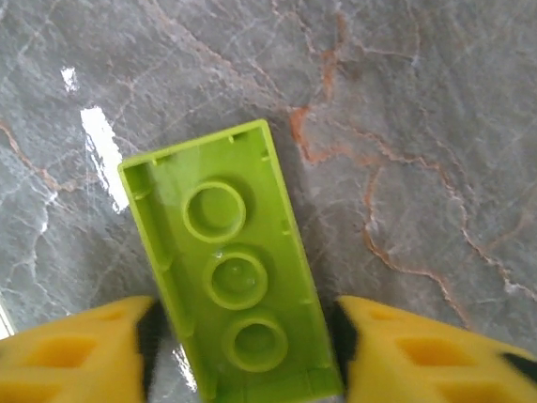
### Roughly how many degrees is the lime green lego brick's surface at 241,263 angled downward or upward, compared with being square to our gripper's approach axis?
16 degrees up.

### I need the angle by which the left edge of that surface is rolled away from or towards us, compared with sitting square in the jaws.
2 degrees away.

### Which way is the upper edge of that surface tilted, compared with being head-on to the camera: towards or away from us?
Towards.

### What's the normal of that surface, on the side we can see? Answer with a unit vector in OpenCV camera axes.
x=0.03, y=0.24, z=-0.97

